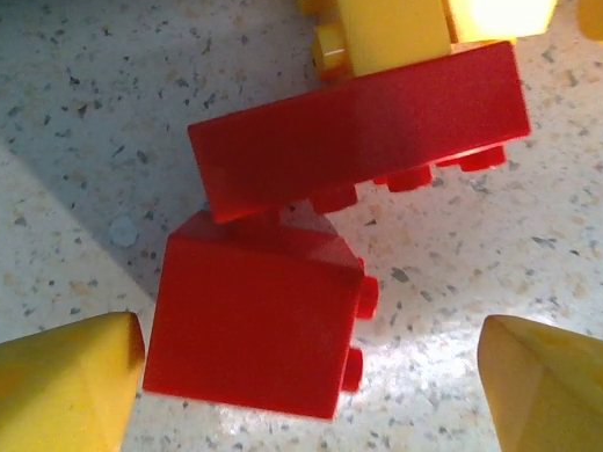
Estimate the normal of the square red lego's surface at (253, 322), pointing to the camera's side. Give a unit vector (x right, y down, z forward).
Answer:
x=0.04, y=0.17, z=-0.98
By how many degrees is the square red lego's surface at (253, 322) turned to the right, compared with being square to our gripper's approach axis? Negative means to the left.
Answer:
4
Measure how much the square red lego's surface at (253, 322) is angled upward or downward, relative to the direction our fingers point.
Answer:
24° upward.
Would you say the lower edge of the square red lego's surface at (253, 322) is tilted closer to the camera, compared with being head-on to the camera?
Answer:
No.
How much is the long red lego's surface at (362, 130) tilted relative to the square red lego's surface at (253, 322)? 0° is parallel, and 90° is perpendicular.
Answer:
0°.
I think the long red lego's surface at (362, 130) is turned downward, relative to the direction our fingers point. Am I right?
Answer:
No.
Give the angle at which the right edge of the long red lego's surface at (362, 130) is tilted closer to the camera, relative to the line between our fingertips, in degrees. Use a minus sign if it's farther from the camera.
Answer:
-3
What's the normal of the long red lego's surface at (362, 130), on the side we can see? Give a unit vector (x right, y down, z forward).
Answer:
x=0.04, y=0.18, z=-0.98
